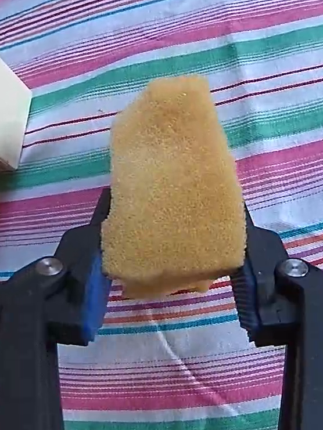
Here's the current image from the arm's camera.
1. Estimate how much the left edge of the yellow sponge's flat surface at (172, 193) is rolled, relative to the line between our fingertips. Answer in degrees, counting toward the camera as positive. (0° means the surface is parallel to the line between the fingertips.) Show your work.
Normal (right, down, forward): x=-0.11, y=-0.33, z=-0.94
Line between the fingertips: x=1.00, y=0.01, z=-0.02
Result: -5
